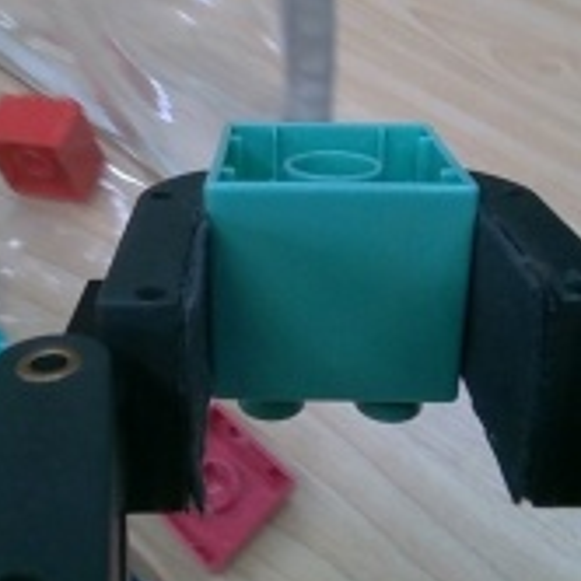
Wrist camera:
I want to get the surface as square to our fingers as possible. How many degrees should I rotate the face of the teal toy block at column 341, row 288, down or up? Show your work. Normal (right, down, forward): x=0.00, y=0.37, z=-0.93
Fingers: x=-0.04, y=-0.44, z=0.90
Result: turn it 5° down
